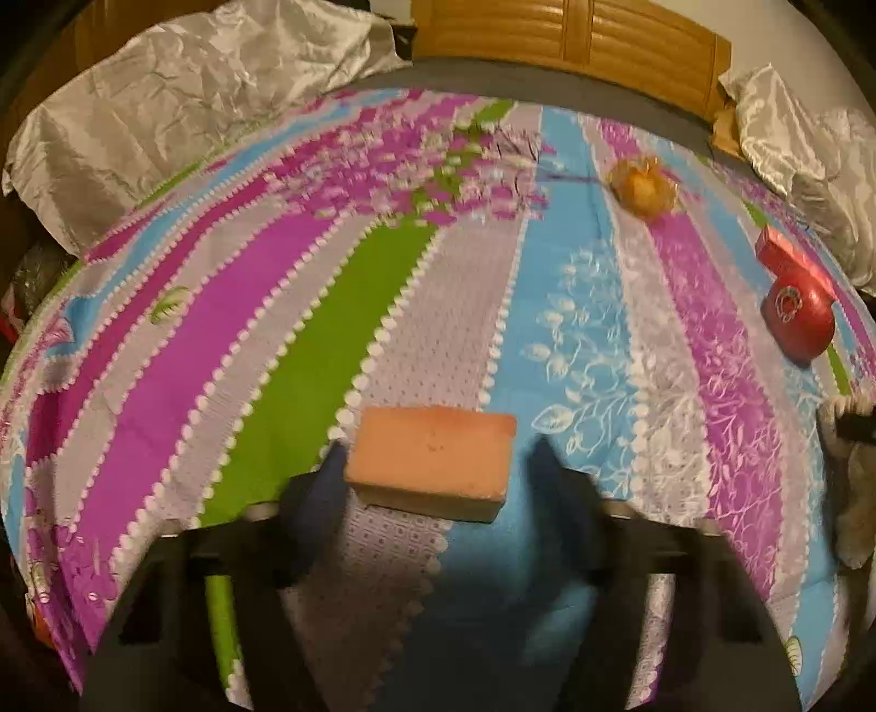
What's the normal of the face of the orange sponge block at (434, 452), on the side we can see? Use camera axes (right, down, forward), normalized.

x=-0.04, y=-0.56, z=-0.83

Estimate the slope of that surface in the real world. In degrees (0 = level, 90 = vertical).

3 degrees

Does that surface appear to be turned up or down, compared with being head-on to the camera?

Up

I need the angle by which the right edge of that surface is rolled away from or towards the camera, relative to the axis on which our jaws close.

Towards the camera by 3 degrees

